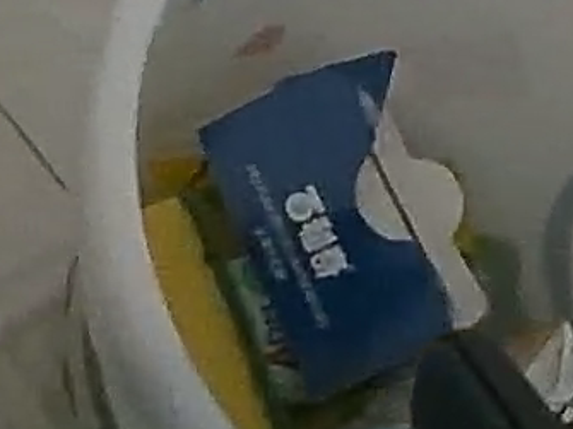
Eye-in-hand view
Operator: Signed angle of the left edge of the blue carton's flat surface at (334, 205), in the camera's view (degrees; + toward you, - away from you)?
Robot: 13
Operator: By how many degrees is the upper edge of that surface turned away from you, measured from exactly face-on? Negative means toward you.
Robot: 5
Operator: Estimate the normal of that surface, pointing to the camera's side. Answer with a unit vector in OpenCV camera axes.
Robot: [0.18, -0.08, -0.98]
